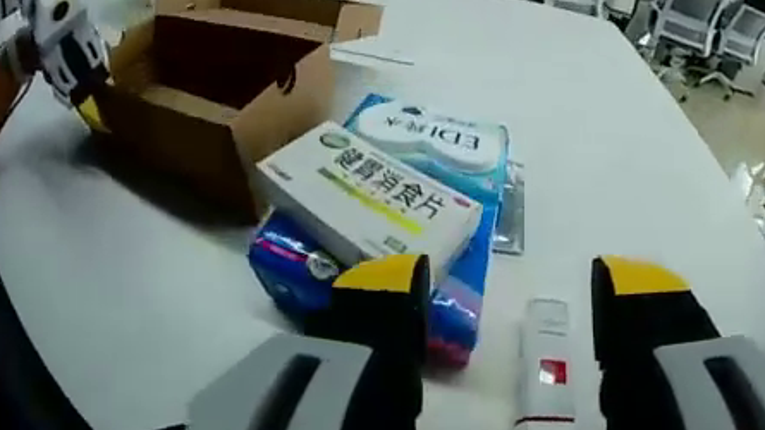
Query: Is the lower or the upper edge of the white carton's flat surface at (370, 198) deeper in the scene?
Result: the upper edge
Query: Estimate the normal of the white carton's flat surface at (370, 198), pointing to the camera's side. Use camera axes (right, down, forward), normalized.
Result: (-0.03, -0.65, -0.76)
